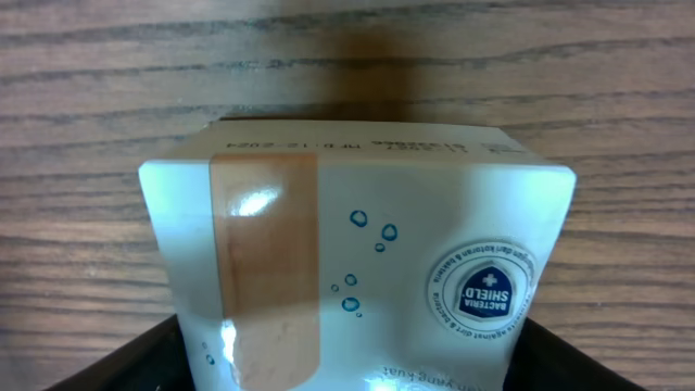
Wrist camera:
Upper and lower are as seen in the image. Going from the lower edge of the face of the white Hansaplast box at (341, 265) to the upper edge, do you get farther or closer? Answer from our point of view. Closer
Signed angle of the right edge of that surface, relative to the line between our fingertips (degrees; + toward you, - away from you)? 2
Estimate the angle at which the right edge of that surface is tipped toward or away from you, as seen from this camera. 4 deg toward
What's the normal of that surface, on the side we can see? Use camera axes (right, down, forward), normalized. x=-0.04, y=0.36, z=-0.93
